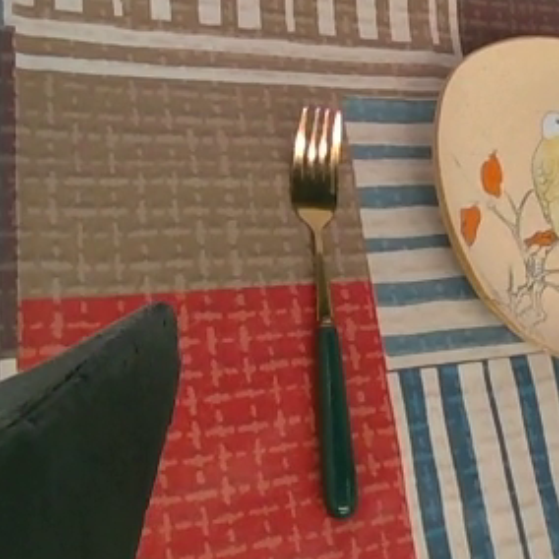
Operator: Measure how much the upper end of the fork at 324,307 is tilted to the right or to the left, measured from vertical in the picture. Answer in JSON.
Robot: {"direction": "left", "degrees": 5}
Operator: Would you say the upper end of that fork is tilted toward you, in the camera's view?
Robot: no
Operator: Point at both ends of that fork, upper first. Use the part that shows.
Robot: 307,107 and 342,517
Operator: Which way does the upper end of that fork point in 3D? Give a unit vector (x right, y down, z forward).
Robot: (-0.06, -0.94, 0.34)
